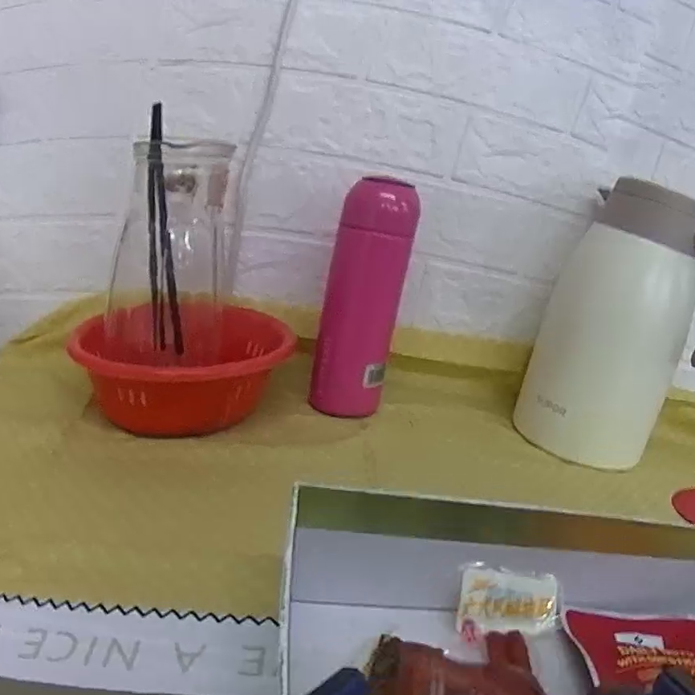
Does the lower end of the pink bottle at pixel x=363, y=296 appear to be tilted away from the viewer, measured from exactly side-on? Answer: Yes.
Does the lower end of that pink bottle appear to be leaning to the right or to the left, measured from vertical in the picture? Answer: Left.
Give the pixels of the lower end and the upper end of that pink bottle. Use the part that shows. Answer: x=343, y=416 and x=389, y=177
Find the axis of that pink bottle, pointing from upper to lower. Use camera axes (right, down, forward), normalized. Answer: x=-0.14, y=0.96, z=0.25
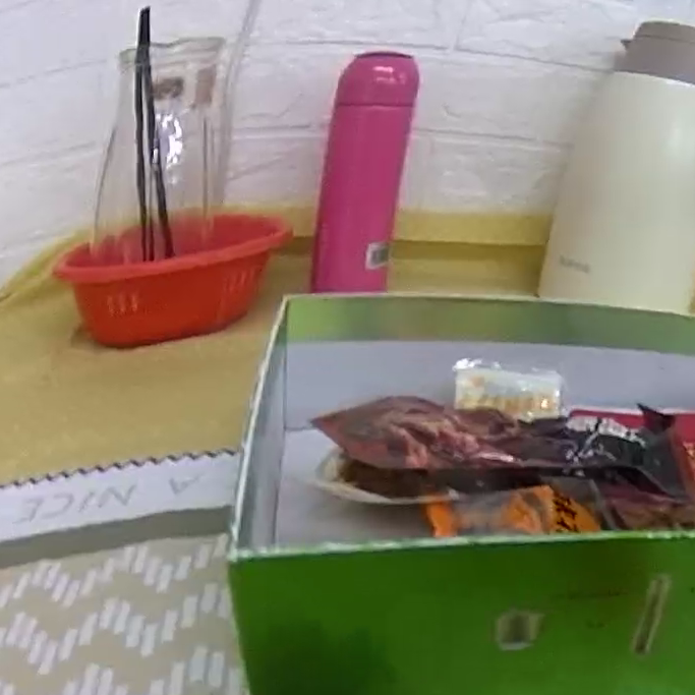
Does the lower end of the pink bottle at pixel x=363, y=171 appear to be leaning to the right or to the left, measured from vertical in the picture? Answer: Left.
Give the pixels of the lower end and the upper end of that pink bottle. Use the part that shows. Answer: x=348, y=292 and x=387, y=52
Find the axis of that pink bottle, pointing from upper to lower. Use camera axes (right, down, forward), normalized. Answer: x=-0.01, y=0.96, z=0.28
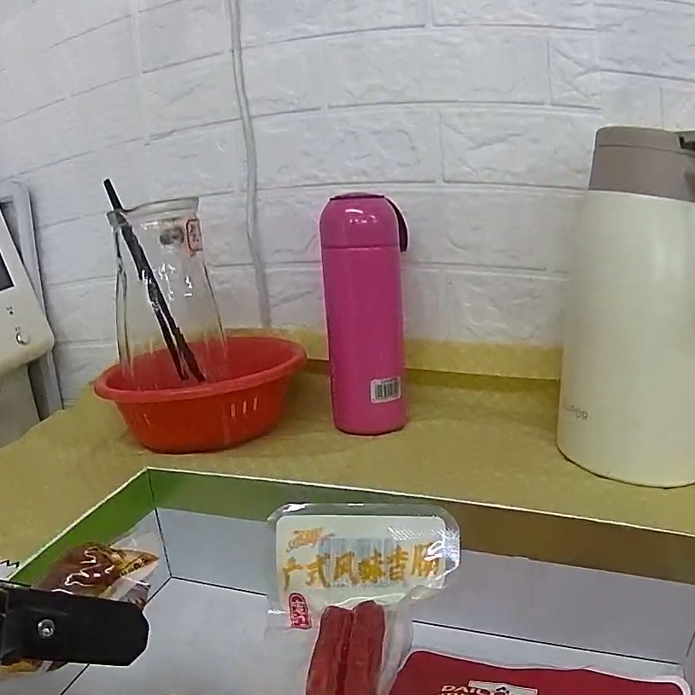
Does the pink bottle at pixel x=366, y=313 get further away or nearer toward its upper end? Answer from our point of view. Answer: Nearer.
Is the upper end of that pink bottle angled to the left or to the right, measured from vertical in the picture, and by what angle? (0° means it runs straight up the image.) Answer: Left by 3 degrees.
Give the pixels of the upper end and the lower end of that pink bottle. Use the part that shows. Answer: x=358, y=193 and x=372, y=434
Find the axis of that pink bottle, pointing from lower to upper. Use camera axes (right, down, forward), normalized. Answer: x=-0.06, y=-0.98, z=-0.19
